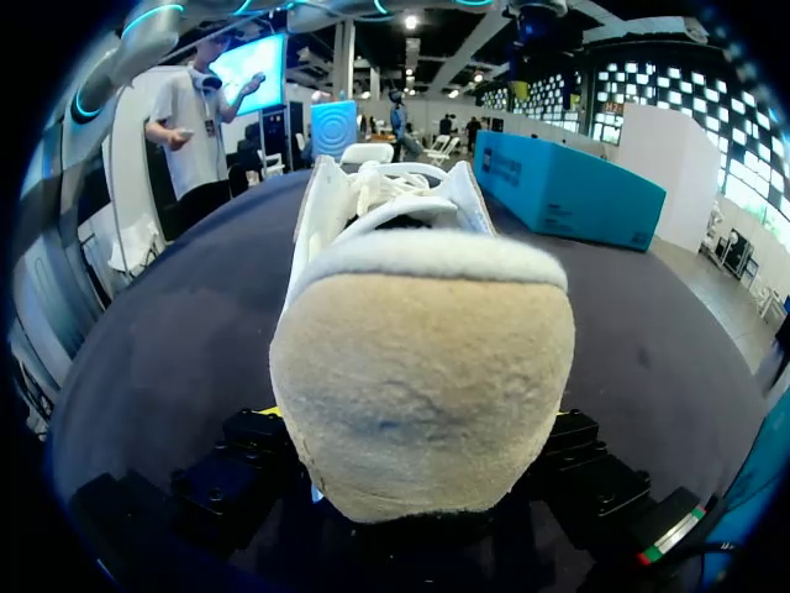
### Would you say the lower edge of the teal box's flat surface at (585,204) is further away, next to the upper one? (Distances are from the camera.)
yes

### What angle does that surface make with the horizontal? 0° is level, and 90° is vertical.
89°

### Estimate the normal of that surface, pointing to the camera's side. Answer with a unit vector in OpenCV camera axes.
x=-0.01, y=0.62, z=-0.78

